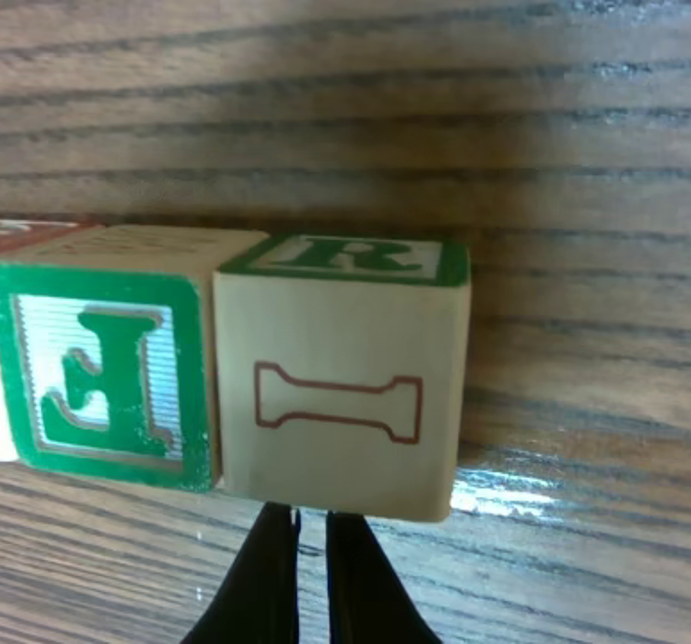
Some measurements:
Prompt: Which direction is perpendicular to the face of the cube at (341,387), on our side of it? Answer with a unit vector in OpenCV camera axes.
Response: x=-0.13, y=0.30, z=-0.95

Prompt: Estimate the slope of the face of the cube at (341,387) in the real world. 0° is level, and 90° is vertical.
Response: 3°.

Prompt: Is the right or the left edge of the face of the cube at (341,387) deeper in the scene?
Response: Left.

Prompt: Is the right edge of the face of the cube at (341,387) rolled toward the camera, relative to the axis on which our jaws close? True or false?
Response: True.

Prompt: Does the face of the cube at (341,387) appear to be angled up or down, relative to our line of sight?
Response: Down.

